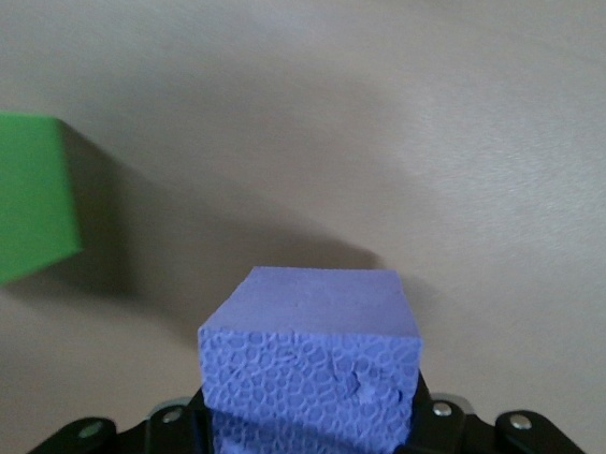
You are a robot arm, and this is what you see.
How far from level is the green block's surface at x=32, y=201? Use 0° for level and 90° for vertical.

89 deg.

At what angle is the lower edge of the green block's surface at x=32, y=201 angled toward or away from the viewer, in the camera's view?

2 deg toward.

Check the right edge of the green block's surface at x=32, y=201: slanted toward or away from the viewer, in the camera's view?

Away.

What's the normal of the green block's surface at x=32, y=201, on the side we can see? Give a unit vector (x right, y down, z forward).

x=0.99, y=0.00, z=-0.16

